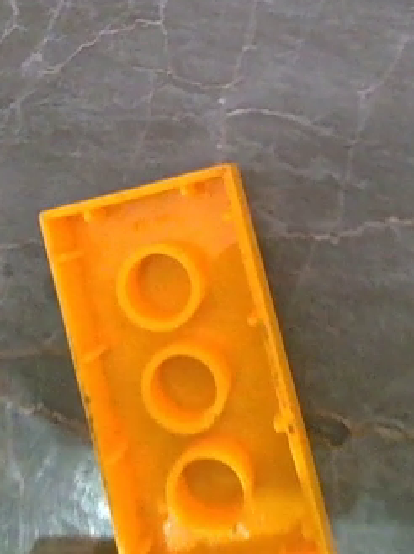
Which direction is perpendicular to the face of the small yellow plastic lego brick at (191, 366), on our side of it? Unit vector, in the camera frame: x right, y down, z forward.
(-0.22, 0.18, -0.96)
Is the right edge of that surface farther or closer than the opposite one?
closer
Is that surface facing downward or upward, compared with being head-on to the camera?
downward
